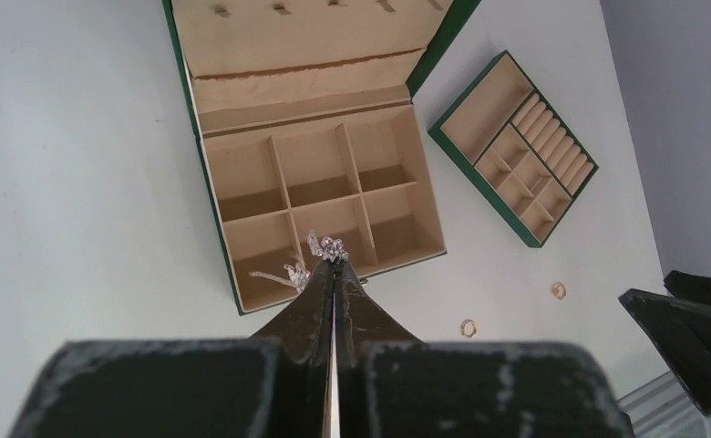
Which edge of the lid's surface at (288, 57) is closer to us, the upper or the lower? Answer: The upper edge.
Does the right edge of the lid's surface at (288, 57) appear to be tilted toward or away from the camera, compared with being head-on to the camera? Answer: Away from the camera.
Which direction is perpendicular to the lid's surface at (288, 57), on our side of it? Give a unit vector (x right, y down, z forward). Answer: (0.29, 0.94, -0.19)
